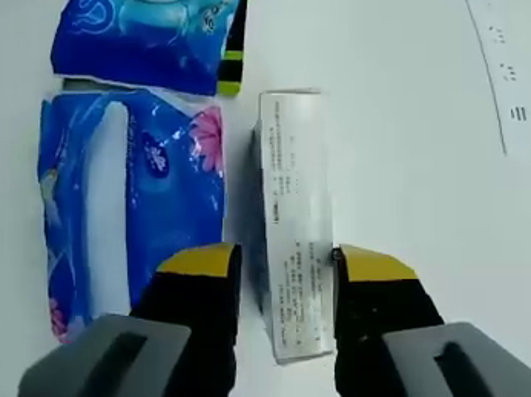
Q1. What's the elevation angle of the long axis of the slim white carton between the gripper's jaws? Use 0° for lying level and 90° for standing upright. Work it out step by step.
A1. Ends: upper (288, 89); lower (307, 363)
Axis, lower to upper (right, down, forward): x=-0.04, y=-0.98, z=0.21
Up: x=0.17, y=-0.02, z=-0.99
Result: 11 degrees.

